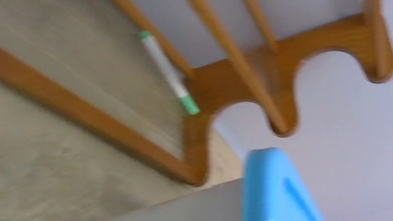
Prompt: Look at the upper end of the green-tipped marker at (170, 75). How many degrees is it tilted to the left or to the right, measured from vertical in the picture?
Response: left by 33 degrees

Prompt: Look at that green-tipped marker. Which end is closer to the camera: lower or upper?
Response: upper

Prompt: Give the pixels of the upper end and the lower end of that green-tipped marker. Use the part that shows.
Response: (142, 31) and (195, 114)

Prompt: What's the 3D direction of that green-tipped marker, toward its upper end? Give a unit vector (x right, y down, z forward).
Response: (-0.47, -0.77, -0.43)

